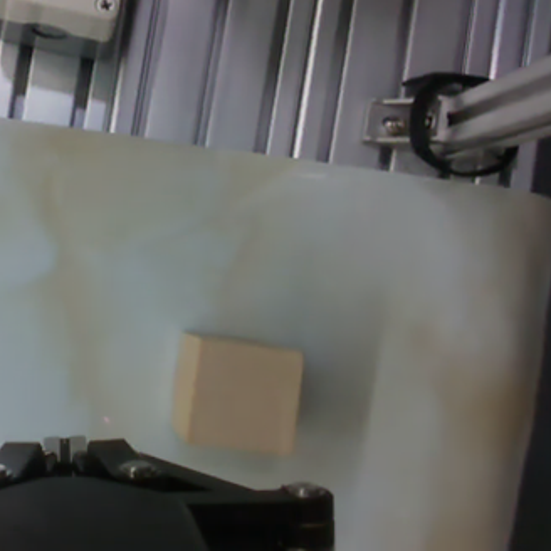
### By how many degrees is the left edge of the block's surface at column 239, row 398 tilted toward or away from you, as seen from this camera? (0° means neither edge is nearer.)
15° toward me

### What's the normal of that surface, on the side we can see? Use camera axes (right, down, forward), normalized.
(0.30, -0.04, -0.95)

